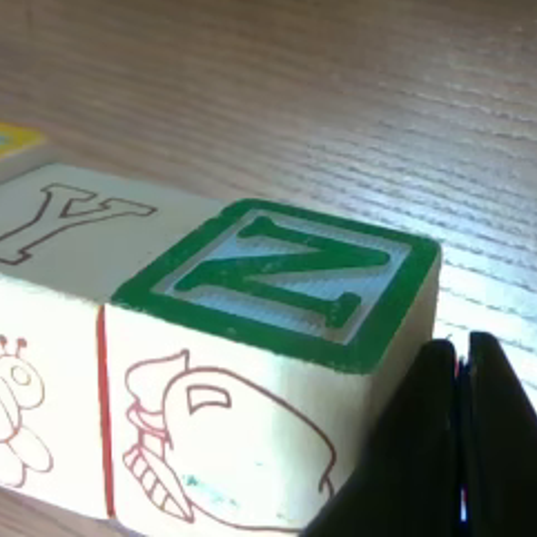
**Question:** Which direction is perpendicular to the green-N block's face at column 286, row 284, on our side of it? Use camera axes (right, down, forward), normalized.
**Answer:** (0.01, -0.85, -0.53)

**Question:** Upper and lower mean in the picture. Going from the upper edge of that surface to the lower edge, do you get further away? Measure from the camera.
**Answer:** no

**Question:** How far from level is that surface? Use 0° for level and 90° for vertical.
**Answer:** 77°

